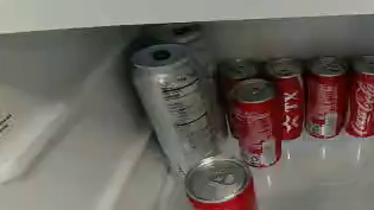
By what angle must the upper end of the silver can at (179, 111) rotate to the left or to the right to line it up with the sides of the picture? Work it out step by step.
Ends: upper (156, 44); lower (198, 170)
Result: turn it to the right by 18 degrees
